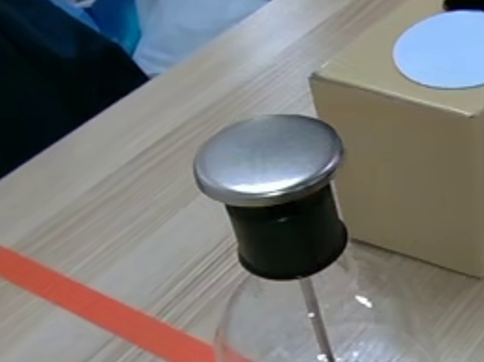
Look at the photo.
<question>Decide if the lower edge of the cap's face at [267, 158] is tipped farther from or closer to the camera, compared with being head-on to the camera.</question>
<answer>Closer to the camera.</answer>
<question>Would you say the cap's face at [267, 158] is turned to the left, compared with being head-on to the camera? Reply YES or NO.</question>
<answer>YES</answer>
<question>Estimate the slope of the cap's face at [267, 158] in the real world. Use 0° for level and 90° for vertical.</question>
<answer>2°.</answer>
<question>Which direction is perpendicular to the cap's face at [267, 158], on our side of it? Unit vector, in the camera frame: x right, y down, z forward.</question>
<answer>[-0.25, -0.79, -0.56]</answer>
